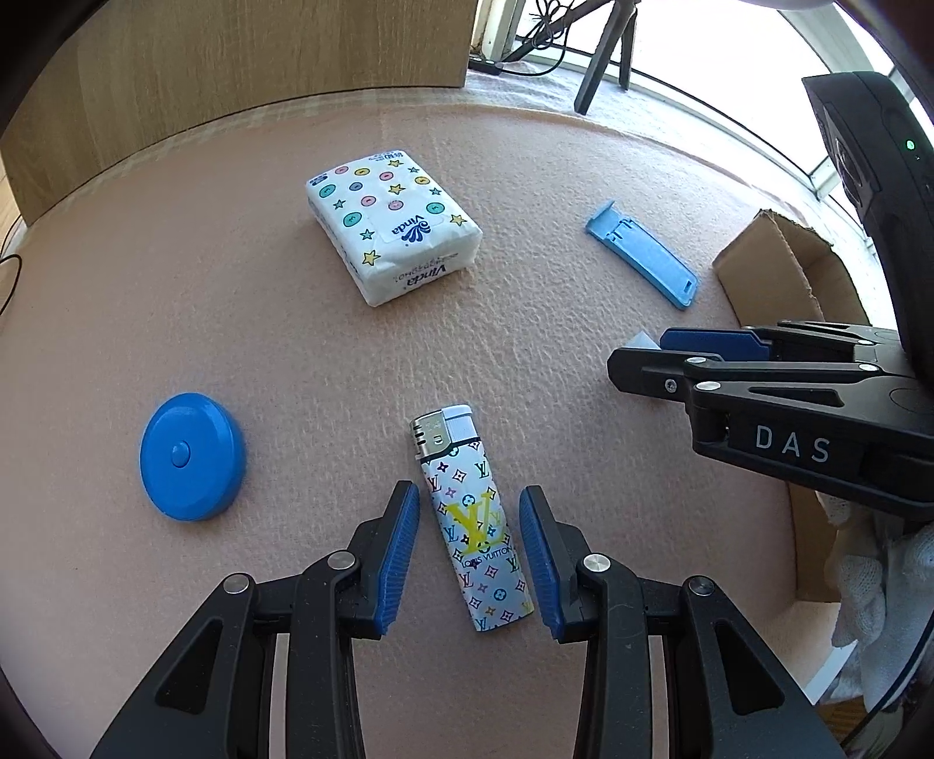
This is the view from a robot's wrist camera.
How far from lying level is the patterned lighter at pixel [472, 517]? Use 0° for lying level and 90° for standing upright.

1°.

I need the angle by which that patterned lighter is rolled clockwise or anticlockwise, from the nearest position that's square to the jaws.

Anticlockwise by 19°.

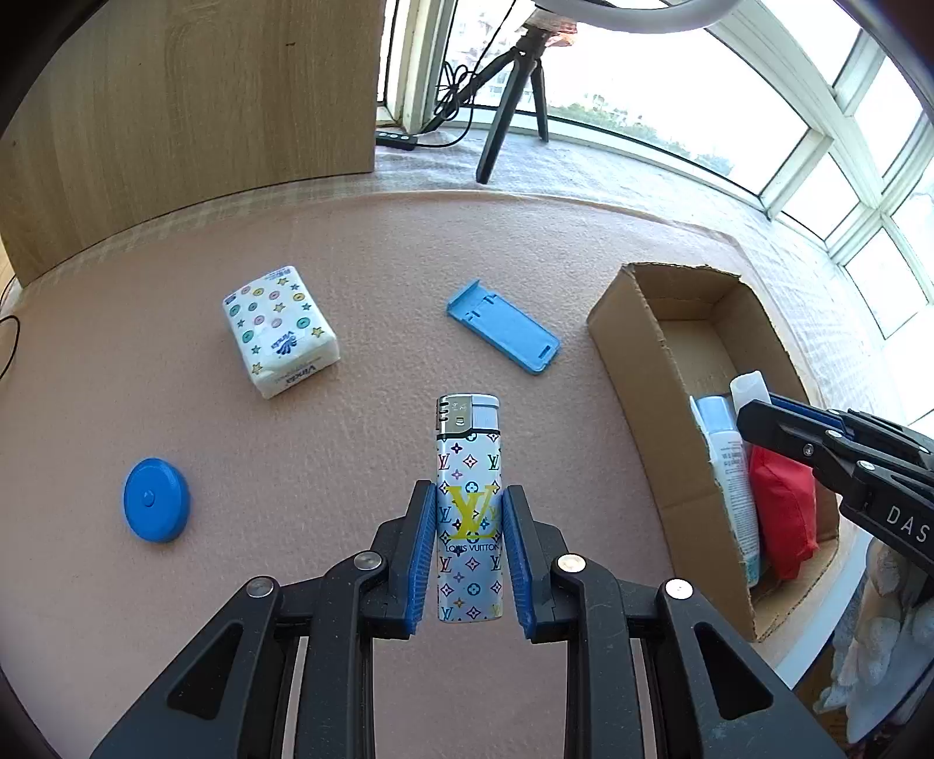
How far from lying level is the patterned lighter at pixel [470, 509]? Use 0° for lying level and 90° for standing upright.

8°.

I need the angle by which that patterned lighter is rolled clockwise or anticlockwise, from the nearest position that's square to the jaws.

Anticlockwise by 1°.

